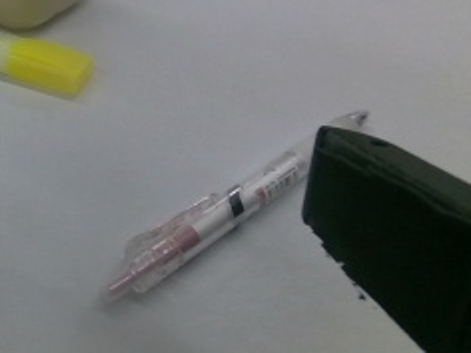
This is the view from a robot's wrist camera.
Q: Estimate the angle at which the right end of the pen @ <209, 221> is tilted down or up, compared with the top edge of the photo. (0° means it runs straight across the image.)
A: 33 degrees up.
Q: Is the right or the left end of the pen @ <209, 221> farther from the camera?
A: Right.
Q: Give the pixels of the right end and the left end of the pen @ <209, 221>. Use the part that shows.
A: <323, 146> and <103, 289>
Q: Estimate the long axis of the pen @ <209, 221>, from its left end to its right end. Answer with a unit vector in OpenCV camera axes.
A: x=0.67, y=-0.45, z=0.59
